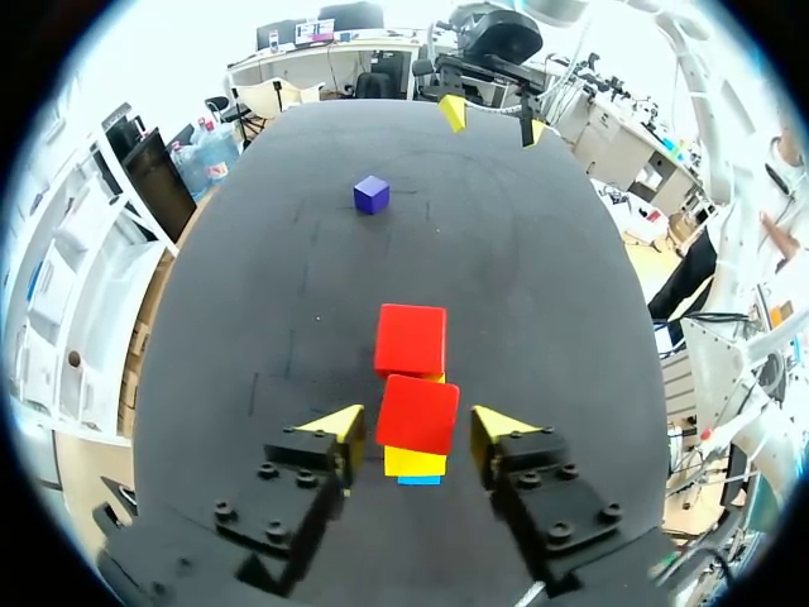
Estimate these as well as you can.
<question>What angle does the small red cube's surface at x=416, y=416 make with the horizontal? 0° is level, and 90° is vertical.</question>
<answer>4°</answer>
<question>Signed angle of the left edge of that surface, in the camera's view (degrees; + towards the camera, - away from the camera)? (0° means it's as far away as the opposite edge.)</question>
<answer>3</answer>
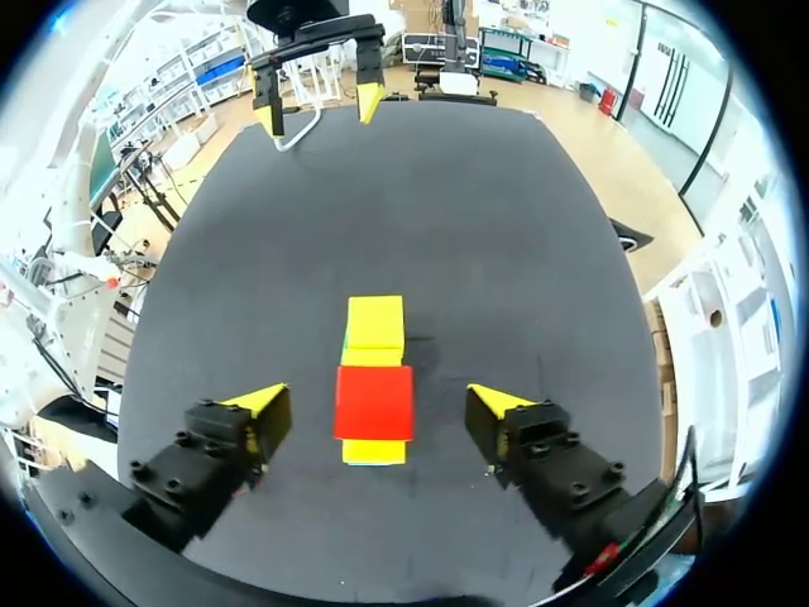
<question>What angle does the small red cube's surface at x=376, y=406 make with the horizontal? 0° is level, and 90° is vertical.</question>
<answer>2°</answer>
